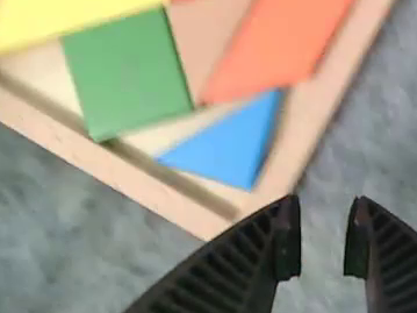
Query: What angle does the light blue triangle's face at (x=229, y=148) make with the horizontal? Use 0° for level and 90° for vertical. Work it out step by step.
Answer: Normal (right, down, forward): x=-0.36, y=0.06, z=-0.93
Up: x=-0.30, y=0.08, z=-0.95
Result: 4°
